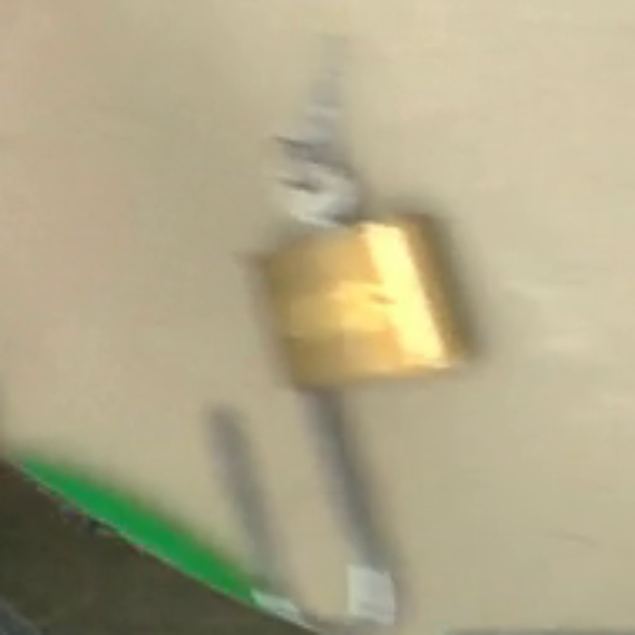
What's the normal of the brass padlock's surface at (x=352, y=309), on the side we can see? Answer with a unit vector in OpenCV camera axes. x=-0.50, y=0.10, z=-0.86
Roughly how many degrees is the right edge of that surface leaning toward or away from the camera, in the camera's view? 29 degrees toward
